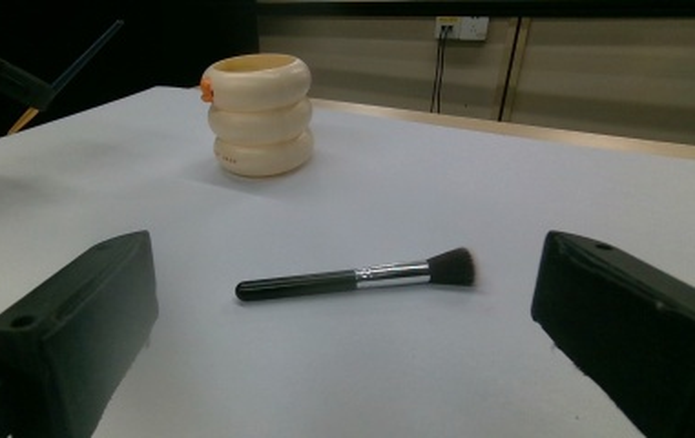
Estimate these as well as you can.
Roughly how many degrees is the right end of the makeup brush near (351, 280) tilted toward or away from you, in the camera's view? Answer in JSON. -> {"direction": "away", "degrees": 7}
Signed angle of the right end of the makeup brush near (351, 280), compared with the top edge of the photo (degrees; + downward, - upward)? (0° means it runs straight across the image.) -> -6
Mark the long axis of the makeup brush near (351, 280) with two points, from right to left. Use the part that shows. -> (473, 266) and (236, 292)
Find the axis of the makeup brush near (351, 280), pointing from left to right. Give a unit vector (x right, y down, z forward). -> x=0.99, y=-0.10, z=0.12
